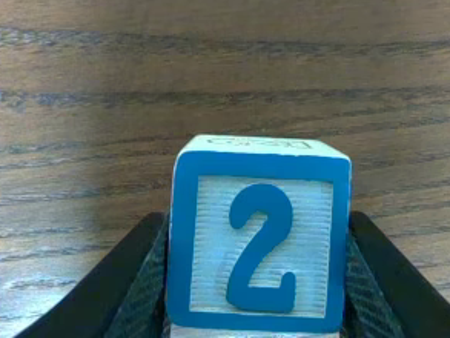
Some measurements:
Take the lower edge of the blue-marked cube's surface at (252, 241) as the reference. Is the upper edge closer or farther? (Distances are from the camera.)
closer

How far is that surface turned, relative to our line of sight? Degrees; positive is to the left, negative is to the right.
-3

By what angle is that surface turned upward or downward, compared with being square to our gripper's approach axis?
up by 31 degrees

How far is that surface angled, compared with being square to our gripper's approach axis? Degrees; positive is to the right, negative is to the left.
3

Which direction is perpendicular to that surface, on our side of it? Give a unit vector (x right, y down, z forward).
(-0.01, 0.13, -0.99)

